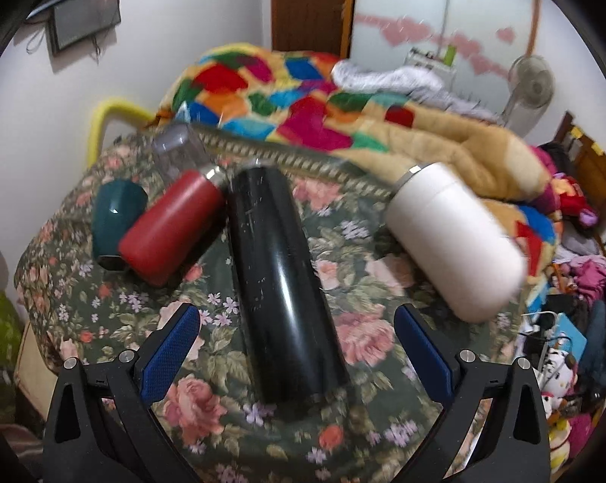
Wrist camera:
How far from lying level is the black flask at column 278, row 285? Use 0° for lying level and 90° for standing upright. 2 deg
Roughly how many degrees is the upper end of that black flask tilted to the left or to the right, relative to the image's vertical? to the left by 14 deg
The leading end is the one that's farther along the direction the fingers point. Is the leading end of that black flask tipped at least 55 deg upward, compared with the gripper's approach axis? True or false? false
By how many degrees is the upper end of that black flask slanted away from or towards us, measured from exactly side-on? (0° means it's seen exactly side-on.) away from us by 27 deg
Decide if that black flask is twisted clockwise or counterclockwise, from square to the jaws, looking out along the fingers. counterclockwise
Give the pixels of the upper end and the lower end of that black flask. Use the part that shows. column 252, row 165 and column 309, row 402
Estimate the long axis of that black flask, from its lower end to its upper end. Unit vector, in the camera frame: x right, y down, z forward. [-0.26, -0.84, 0.48]
